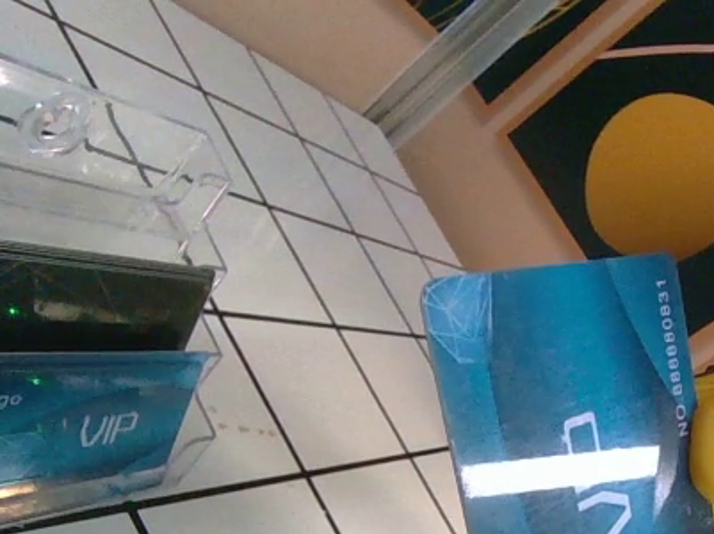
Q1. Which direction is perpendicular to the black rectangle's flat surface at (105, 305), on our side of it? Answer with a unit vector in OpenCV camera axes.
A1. x=0.73, y=0.44, z=-0.53

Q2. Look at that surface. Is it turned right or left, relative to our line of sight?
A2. Right

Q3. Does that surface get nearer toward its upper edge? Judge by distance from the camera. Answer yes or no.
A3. Yes

